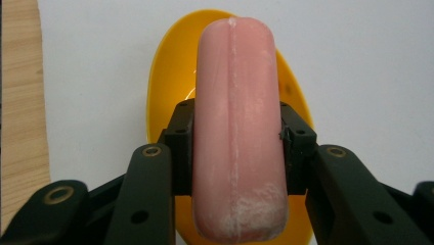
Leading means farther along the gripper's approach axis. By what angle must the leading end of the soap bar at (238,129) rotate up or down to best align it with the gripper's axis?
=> Turn it 58° down
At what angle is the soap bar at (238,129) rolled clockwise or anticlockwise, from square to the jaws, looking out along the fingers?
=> 2° anticlockwise
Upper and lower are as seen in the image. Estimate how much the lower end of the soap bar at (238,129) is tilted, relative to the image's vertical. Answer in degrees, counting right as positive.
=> 3
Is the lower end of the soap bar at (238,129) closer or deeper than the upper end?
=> Closer
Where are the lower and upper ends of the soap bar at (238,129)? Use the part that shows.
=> (243,244) and (232,17)
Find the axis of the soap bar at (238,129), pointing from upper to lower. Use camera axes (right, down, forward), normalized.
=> [0.02, 0.97, -0.26]
